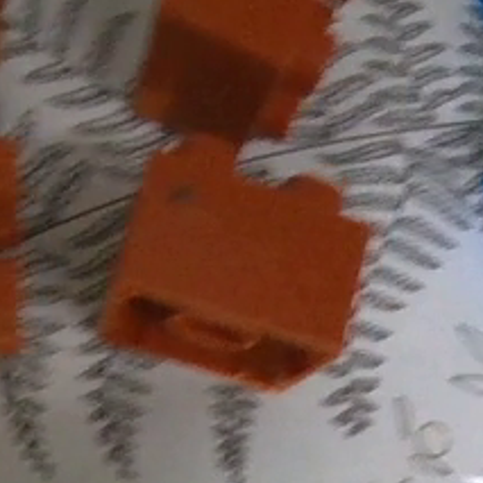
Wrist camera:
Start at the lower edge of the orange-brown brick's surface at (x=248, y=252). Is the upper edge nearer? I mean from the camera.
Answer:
no
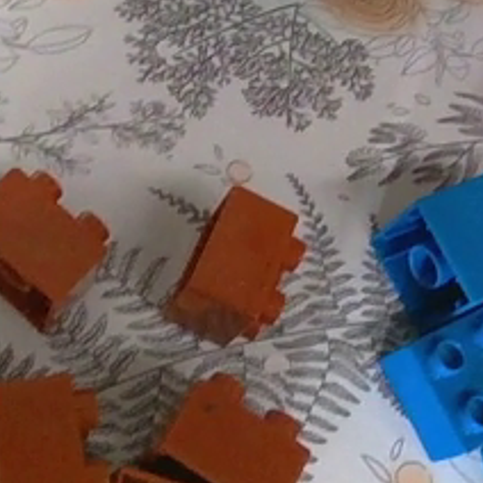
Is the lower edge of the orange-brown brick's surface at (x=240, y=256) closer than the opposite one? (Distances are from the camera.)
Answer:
yes
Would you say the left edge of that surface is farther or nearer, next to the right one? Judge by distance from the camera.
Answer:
nearer
